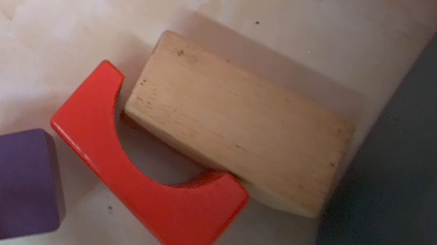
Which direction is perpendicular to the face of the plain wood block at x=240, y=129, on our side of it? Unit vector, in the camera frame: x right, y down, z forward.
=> (0.30, -0.10, -0.95)
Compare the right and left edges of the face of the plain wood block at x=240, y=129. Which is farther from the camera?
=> right
